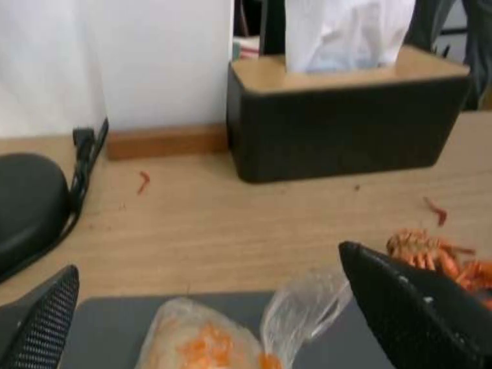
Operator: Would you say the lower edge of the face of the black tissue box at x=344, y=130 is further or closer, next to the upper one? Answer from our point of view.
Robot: further
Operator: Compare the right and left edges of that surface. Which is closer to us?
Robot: the left edge
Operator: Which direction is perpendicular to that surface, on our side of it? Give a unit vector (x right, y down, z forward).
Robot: x=0.23, y=0.54, z=-0.81
